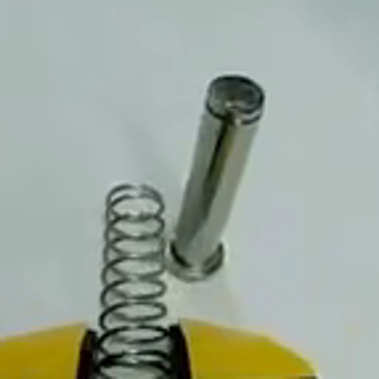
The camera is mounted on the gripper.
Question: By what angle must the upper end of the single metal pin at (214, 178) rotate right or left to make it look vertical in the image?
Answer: Turn it 15° left

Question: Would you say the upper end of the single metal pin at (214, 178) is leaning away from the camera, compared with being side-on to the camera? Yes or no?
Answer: No

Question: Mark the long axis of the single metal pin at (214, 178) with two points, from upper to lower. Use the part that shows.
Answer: (241, 75) and (185, 279)

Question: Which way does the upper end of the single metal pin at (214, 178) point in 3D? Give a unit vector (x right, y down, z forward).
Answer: x=0.14, y=-0.63, z=-0.76

